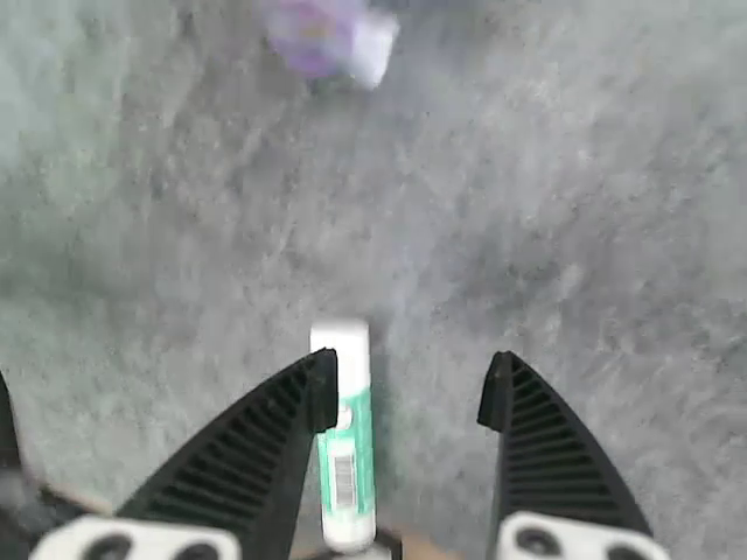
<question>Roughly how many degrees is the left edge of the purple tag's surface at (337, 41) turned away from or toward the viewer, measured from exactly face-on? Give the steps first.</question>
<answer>Normal (right, down, forward): x=-0.04, y=0.13, z=-0.99
Result: away by 6 degrees</answer>
